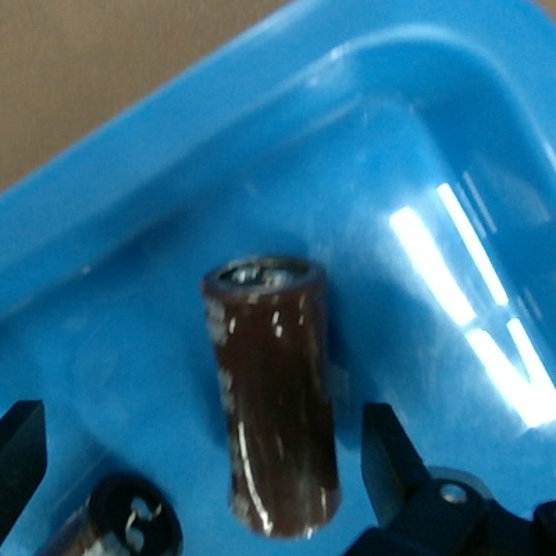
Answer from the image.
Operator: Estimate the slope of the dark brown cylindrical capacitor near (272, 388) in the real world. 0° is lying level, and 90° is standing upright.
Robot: 1 degree
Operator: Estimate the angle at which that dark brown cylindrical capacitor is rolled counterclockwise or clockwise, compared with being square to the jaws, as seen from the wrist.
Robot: counterclockwise by 4 degrees
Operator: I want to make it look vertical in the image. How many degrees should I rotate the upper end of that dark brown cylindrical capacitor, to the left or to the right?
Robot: turn it to the right by 5 degrees
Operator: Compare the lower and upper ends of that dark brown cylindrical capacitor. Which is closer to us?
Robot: the upper end
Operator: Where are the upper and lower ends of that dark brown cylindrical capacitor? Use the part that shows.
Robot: (260, 257) and (286, 538)
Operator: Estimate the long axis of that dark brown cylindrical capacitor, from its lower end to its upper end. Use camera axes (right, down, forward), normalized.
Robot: [-0.08, -0.95, -0.29]
